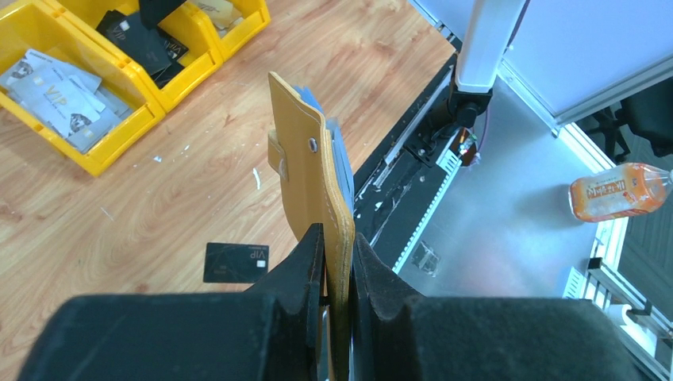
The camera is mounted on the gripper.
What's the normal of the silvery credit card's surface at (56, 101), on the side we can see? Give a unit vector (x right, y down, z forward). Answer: (0.29, -0.15, -0.94)
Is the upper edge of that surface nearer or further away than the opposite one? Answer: further away
